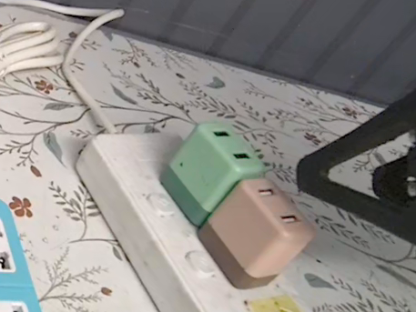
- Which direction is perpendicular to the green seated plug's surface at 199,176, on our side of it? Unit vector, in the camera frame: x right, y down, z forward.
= x=-0.65, y=0.06, z=-0.76
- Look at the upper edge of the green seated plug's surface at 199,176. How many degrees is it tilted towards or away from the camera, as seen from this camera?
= Towards the camera by 6 degrees
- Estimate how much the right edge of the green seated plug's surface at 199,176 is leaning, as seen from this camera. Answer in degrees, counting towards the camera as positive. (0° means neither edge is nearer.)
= 41
